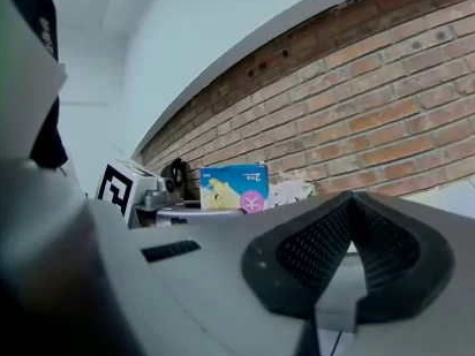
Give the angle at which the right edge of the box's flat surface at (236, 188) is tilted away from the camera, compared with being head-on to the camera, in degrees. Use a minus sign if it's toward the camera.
-24
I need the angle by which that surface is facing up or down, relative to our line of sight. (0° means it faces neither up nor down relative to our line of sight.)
down by 6 degrees
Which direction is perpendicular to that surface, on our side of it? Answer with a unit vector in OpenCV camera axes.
(-0.40, 0.04, -0.92)
